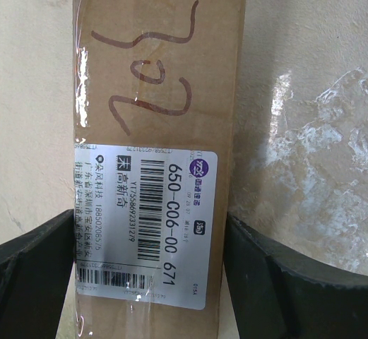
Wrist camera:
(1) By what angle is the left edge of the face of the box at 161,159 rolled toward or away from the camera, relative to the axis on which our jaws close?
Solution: away by 7 degrees
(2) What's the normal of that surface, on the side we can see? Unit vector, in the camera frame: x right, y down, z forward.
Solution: [-0.05, 0.09, -1.00]
